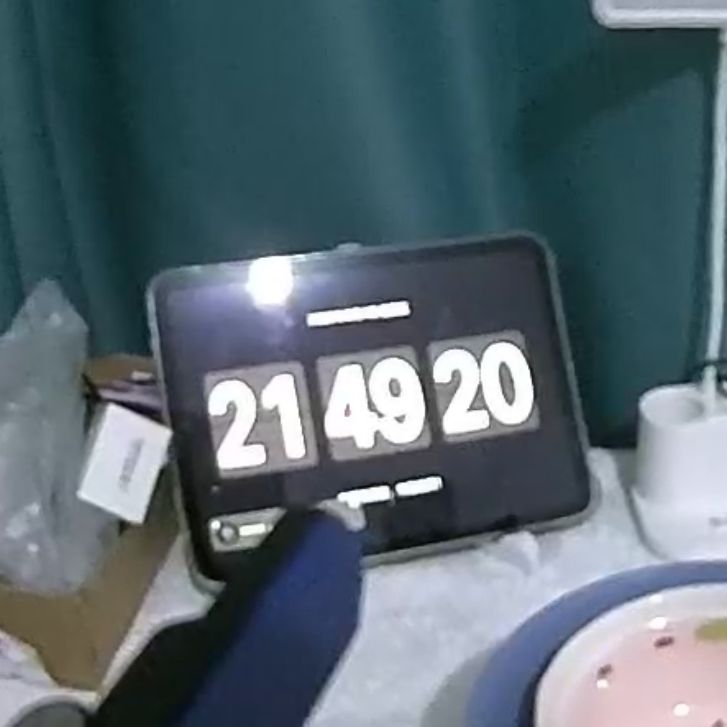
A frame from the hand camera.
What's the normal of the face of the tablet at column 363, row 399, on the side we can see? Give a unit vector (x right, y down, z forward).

[0.11, -0.12, -0.99]

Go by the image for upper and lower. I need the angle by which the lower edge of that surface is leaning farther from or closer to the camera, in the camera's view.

5 degrees closer to the camera

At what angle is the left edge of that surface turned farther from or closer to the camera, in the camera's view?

6 degrees closer to the camera

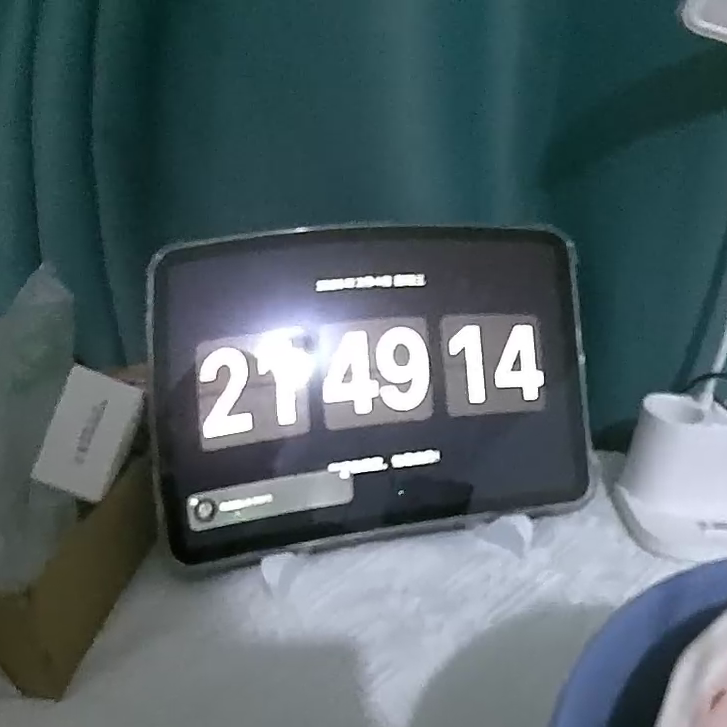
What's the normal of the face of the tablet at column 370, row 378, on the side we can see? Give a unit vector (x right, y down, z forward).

[0.13, -0.22, -0.97]

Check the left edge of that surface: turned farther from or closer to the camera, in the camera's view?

Closer to the camera

